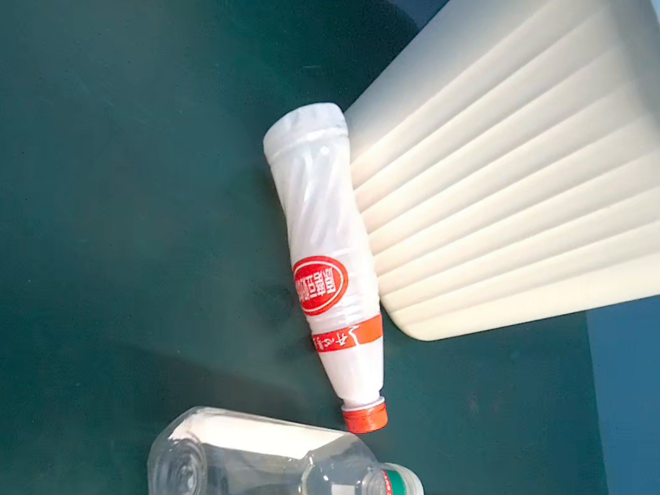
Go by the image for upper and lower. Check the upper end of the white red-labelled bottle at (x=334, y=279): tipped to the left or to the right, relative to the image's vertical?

to the left

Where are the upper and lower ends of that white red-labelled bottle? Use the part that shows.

(x=295, y=109) and (x=368, y=432)

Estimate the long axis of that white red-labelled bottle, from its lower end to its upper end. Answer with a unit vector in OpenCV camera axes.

[-0.27, -0.96, 0.01]

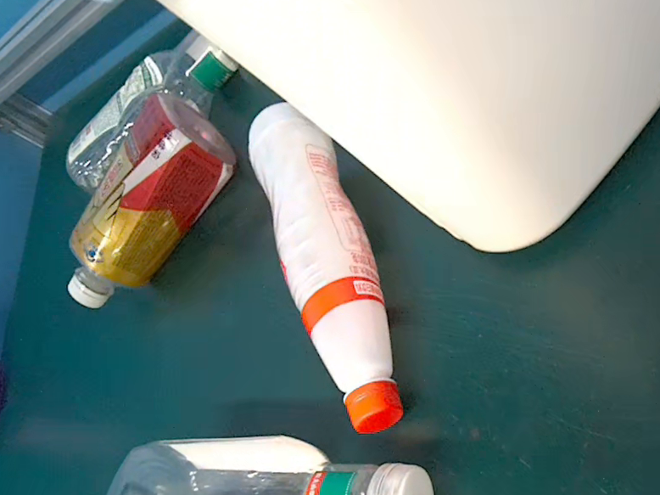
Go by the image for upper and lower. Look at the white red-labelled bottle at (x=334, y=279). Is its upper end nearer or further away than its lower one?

further away

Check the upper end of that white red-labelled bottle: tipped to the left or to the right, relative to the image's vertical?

to the left

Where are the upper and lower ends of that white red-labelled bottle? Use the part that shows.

(x=274, y=104) and (x=385, y=429)

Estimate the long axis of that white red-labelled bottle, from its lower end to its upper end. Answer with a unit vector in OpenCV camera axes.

[-0.28, -0.79, 0.54]

